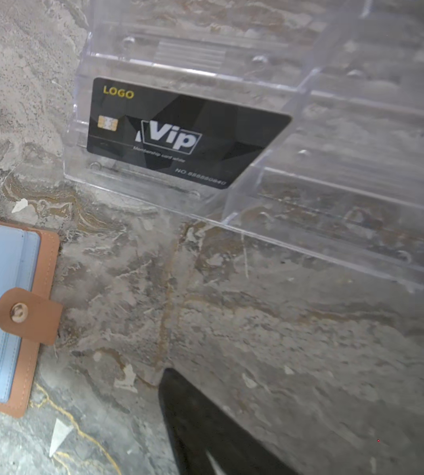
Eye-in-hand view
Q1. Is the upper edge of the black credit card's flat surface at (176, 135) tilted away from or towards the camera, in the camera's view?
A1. towards

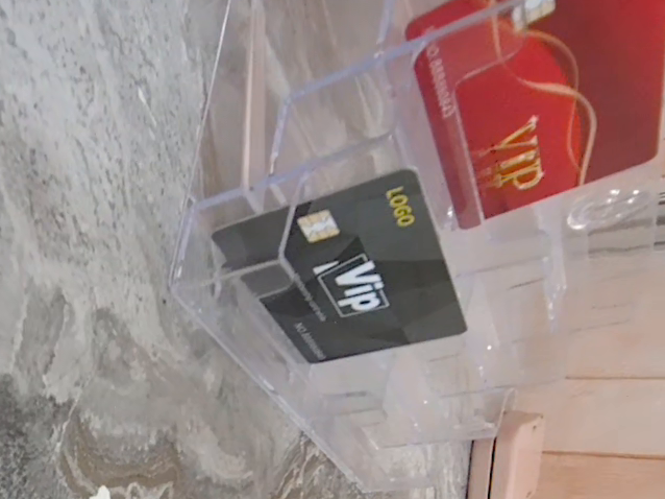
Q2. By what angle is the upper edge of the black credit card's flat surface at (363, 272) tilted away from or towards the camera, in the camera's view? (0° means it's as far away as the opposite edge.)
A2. towards by 58°

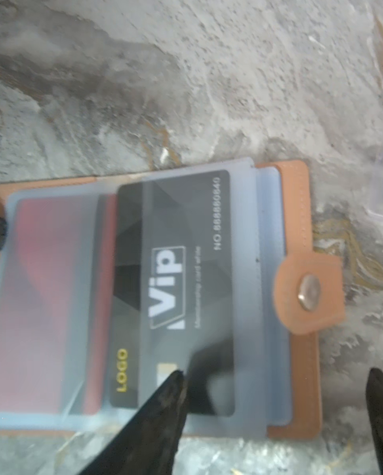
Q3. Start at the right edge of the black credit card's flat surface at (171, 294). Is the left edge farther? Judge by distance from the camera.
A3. yes

